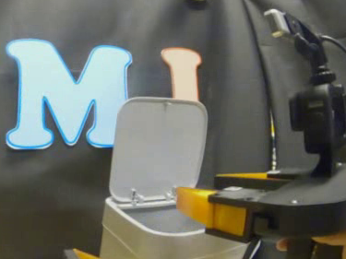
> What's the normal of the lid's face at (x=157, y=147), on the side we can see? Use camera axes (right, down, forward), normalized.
[0.56, 0.06, -0.82]
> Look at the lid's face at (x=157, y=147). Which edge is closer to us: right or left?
The left edge
